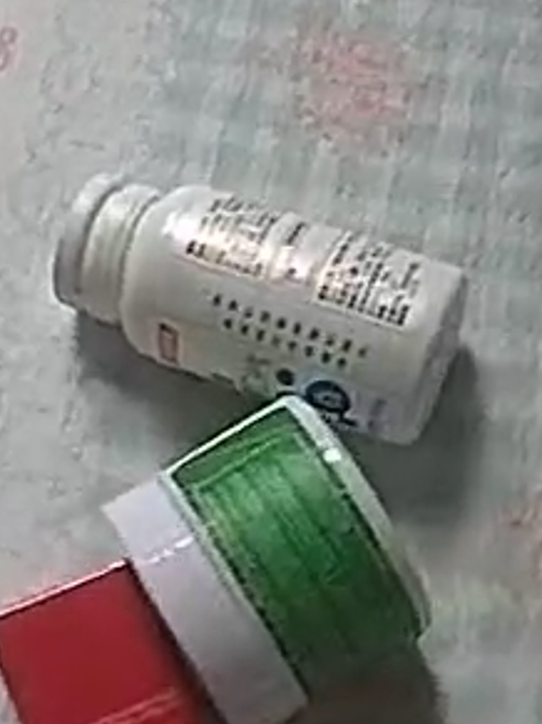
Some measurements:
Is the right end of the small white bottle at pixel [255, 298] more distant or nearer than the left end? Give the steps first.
Ends: right [450, 367]; left [59, 230]
Axis, left to right (right, down, forward): (0.91, 0.33, -0.25)
Result: nearer
